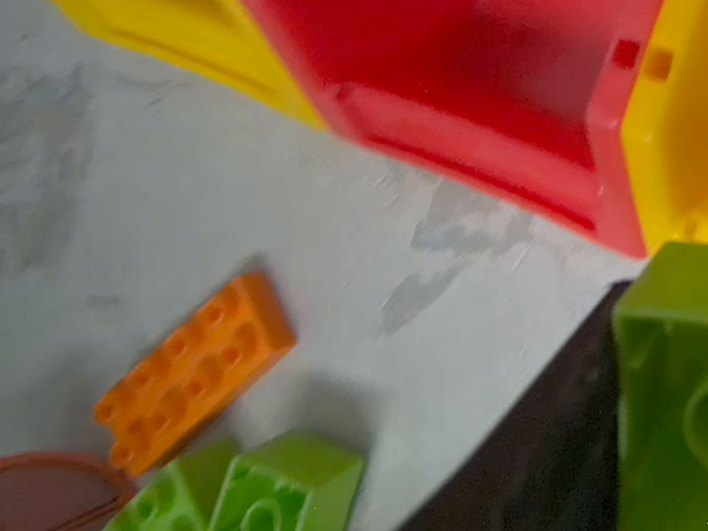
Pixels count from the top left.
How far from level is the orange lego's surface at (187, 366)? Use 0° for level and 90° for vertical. 3 degrees
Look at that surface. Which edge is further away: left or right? Left
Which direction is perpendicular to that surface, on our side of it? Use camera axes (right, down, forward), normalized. (-0.67, 0.14, -0.73)
